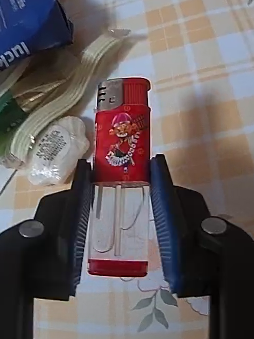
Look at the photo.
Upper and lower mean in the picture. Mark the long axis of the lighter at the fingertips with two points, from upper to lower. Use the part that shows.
(123, 77) and (117, 276)
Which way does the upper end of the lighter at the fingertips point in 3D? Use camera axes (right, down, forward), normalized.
x=0.02, y=-0.97, z=0.23
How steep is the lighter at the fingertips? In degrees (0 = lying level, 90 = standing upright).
8°
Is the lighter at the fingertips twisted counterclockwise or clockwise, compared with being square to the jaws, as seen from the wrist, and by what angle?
CW by 2°
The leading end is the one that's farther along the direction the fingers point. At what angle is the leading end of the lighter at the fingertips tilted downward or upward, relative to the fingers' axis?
up by 48°
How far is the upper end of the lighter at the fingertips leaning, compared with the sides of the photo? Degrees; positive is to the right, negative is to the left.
2
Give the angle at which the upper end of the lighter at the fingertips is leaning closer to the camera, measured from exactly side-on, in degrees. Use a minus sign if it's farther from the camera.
-13
